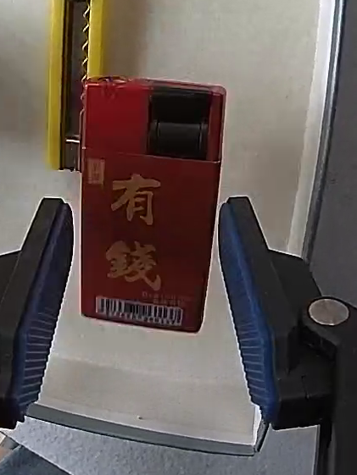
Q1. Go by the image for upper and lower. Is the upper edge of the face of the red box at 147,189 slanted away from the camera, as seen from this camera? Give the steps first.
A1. Normal (right, down, forward): [-0.04, 0.39, -0.92]
Result: No.

